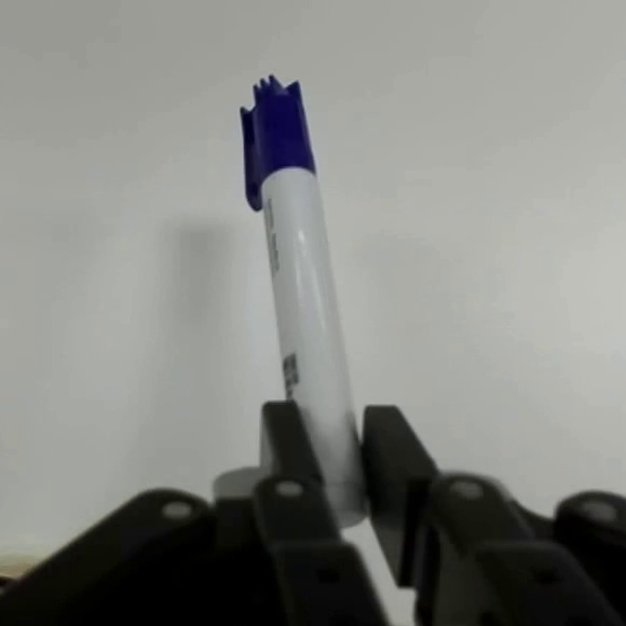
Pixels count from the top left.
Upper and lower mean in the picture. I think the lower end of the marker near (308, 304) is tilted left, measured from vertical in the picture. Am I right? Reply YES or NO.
NO

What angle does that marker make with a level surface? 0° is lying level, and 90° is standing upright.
26°

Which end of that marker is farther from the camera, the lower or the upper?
upper

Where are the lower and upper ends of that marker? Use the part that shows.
(349, 524) and (266, 78)

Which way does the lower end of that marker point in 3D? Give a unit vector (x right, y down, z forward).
[0.16, 0.83, -0.54]

